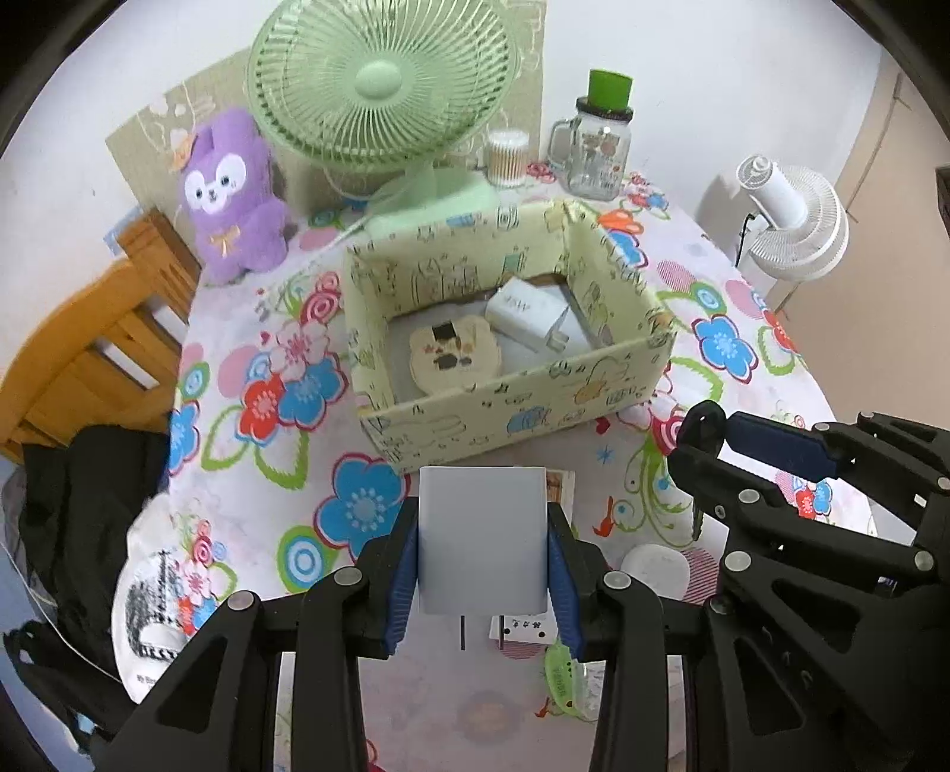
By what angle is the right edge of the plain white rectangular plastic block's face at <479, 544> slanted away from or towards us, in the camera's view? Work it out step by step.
Normal (right, down, forward): [0.01, -0.36, -0.93]
Result: 1° away from us
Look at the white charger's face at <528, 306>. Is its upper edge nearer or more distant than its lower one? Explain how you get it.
Normal (right, down, forward): [-0.01, -0.46, -0.89]
Result: More distant
